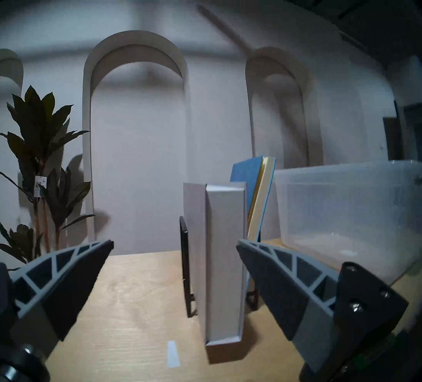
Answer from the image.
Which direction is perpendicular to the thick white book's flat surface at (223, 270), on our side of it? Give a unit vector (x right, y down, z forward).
x=0.27, y=0.04, z=-0.96
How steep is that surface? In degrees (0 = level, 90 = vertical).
89 degrees
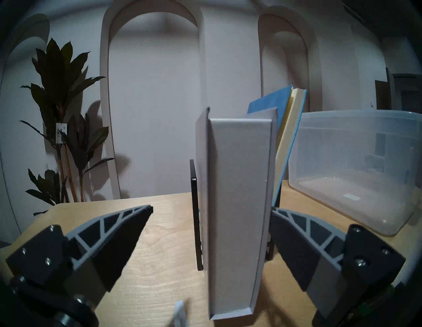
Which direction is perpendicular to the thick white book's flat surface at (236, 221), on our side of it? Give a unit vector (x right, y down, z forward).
x=0.13, y=0.18, z=-0.97
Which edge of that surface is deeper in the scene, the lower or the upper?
the lower edge
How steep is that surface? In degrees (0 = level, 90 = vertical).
89 degrees
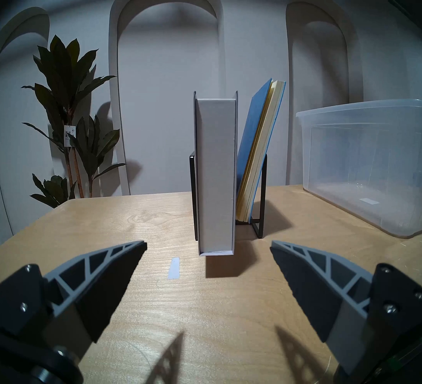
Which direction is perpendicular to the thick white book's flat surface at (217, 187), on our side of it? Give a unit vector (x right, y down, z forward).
x=0.03, y=0.27, z=-0.96
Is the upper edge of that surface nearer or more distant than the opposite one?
nearer
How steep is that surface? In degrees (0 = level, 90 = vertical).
89 degrees
